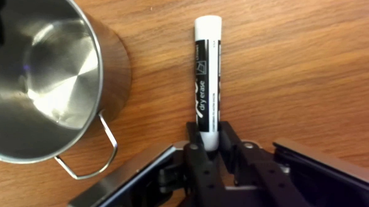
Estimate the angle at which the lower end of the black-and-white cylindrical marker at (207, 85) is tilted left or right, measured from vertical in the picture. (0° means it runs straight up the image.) 0°
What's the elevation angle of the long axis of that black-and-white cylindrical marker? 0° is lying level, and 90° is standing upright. 1°
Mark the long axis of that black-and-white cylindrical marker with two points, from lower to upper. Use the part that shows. (207, 151) and (207, 15)
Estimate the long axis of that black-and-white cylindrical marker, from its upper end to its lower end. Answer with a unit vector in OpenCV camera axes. x=0.02, y=1.00, z=0.09
